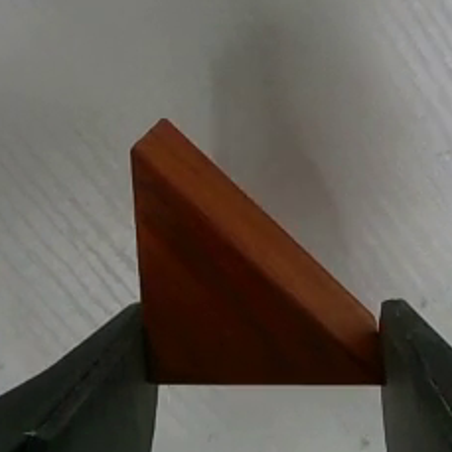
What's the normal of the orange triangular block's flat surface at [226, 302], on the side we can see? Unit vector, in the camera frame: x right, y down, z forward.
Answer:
[-0.02, 0.24, -0.97]
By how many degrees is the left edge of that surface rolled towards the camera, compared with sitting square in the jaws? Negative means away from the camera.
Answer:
4
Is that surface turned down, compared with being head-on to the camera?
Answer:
yes
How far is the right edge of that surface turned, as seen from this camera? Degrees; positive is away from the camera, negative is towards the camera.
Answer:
-1
